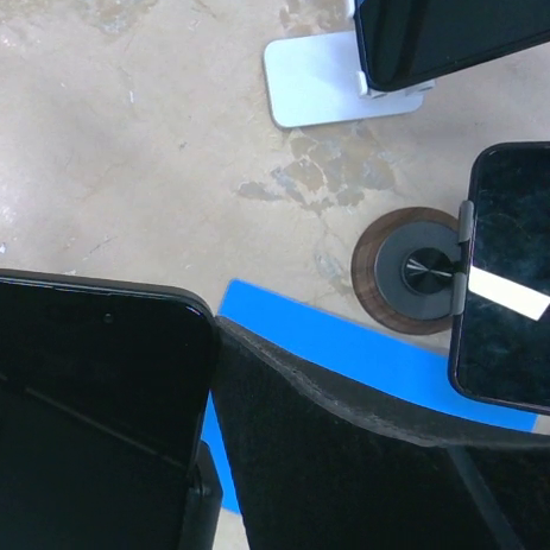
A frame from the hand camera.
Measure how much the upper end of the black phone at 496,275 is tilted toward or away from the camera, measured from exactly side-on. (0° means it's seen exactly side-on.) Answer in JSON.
{"direction": "away", "degrees": 6}
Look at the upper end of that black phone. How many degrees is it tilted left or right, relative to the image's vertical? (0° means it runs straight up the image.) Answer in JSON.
{"direction": "right", "degrees": 3}
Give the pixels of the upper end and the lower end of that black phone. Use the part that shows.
504,144 and 489,404
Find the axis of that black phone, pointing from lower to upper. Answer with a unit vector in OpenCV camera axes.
[0.07, -0.99, 0.08]
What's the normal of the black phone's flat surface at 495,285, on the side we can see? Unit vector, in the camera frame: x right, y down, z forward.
[-0.09, -0.08, -0.99]
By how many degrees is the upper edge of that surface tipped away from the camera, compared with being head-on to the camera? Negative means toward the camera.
4
